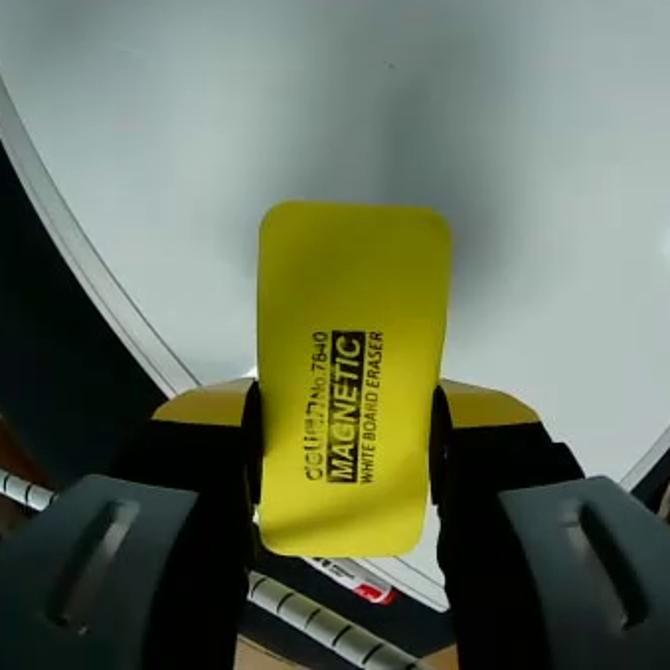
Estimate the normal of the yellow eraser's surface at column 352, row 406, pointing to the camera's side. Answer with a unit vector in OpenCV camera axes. (0.02, 0.23, -0.97)
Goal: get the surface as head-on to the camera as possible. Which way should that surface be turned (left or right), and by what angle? Turn it 4 degrees left
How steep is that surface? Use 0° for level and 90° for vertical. 1 degree
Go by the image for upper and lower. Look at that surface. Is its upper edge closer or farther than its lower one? Closer
